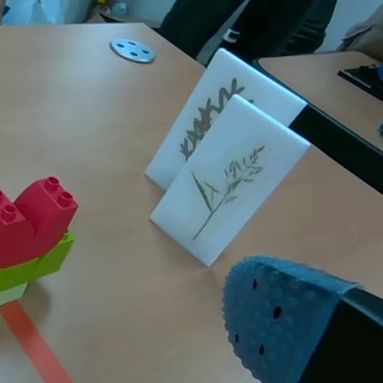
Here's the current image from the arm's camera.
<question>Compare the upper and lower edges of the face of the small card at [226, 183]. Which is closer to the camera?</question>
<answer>upper</answer>
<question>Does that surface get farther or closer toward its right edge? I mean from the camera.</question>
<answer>closer</answer>
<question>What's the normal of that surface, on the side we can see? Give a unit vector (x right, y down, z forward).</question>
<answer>x=-0.45, y=0.26, z=-0.86</answer>
